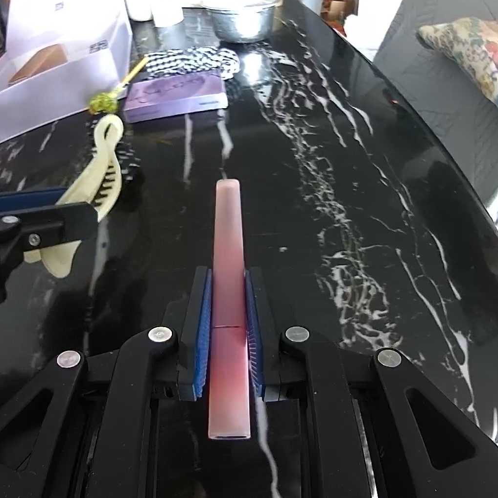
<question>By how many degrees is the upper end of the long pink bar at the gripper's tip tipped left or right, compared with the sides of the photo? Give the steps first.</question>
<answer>Ends: upper (227,179); lower (230,438)
Result: 0 degrees</answer>
